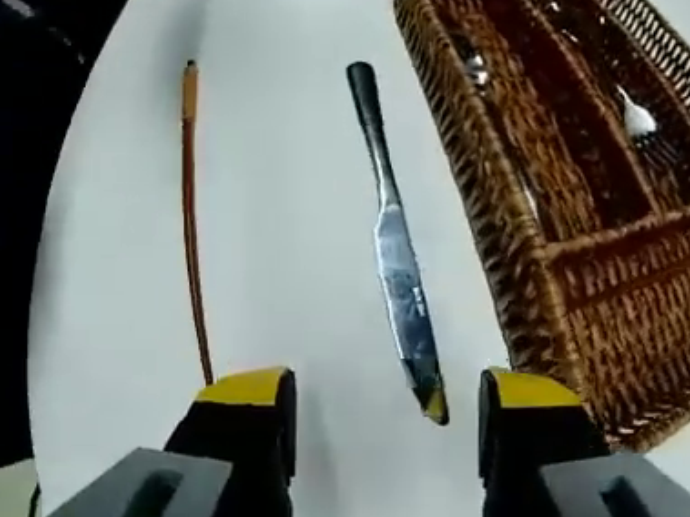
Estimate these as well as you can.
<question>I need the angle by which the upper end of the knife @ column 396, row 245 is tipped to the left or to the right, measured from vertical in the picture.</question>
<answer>11 deg left.</answer>
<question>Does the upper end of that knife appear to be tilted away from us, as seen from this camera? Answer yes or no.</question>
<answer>Yes.</answer>
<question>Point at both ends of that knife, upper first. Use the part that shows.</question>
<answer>column 360, row 61 and column 431, row 427</answer>
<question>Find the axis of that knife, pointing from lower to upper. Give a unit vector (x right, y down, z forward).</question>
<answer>(-0.13, -0.93, 0.34)</answer>
